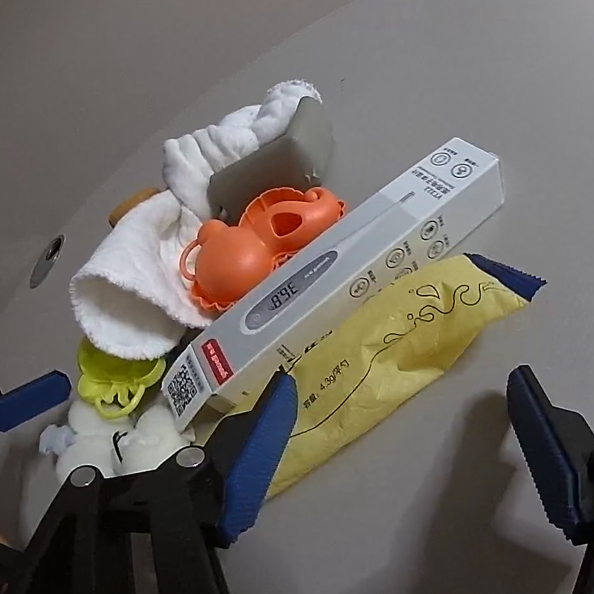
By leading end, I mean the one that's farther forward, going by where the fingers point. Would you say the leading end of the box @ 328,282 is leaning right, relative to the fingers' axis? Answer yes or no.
Yes

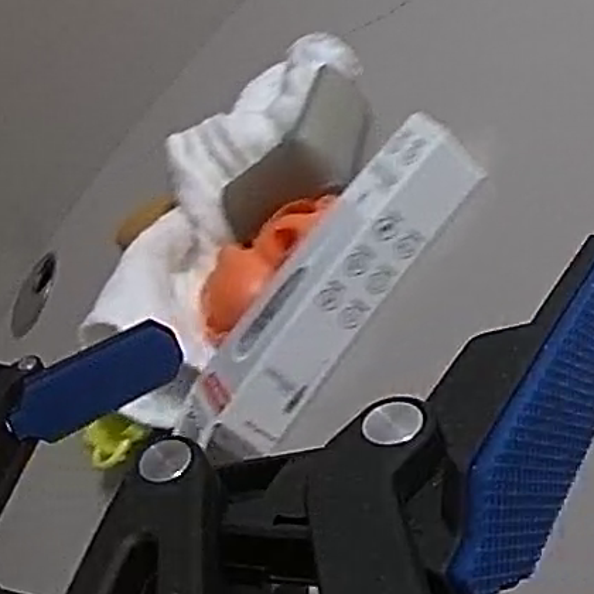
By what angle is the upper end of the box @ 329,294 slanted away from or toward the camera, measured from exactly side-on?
5° toward

